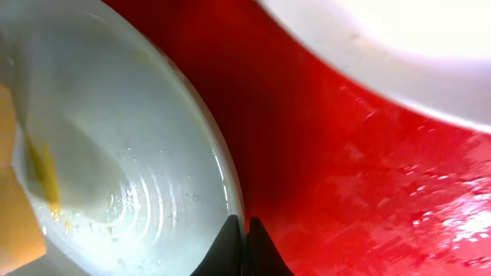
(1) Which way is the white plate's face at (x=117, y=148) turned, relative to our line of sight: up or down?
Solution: Down.
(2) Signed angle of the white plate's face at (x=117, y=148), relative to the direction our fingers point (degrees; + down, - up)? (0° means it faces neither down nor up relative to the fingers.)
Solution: -9
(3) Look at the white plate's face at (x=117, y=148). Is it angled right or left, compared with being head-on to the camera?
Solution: Left.
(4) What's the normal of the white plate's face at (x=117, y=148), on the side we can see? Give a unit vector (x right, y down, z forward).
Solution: x=-0.29, y=0.26, z=-0.92
